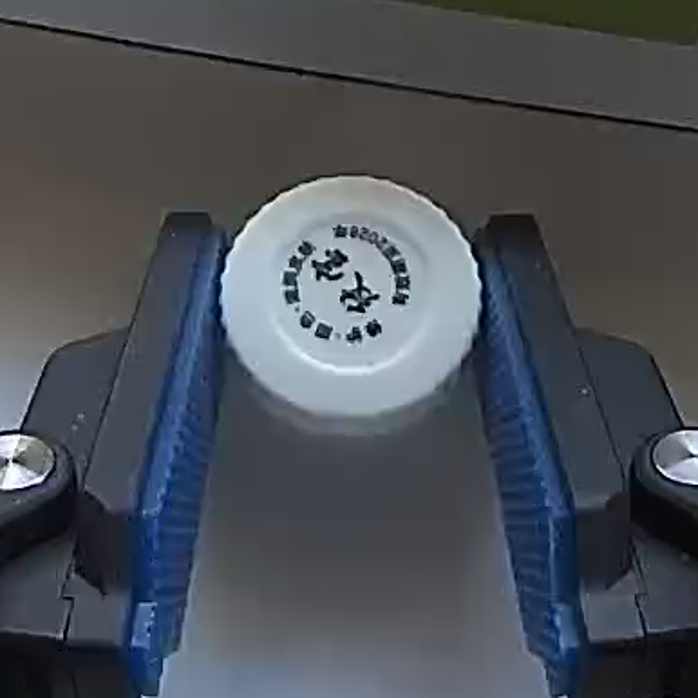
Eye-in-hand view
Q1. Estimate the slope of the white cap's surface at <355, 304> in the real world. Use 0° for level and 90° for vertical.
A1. 2°.

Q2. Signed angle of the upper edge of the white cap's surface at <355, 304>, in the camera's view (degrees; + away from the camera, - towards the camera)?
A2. 17

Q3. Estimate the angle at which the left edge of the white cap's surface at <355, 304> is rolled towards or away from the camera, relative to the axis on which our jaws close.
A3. Away by 2°.

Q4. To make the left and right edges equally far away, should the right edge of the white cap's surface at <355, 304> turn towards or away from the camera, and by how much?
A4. Turn it away from the camera by 1°.

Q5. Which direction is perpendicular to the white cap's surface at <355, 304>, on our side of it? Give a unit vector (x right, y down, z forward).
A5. x=-0.03, y=-0.25, z=-0.97

